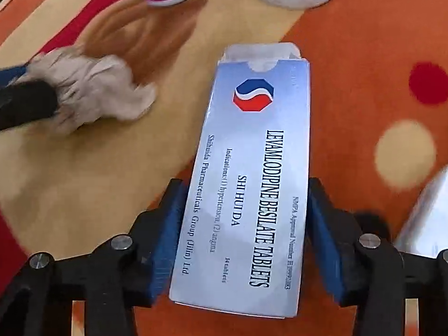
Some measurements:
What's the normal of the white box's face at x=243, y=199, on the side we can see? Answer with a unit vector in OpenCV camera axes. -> (-0.22, -0.38, -0.90)
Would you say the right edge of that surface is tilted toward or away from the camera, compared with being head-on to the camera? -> toward
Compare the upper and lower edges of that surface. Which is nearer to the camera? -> lower
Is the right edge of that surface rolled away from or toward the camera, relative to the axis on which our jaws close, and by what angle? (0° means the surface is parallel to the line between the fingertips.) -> toward by 11 degrees
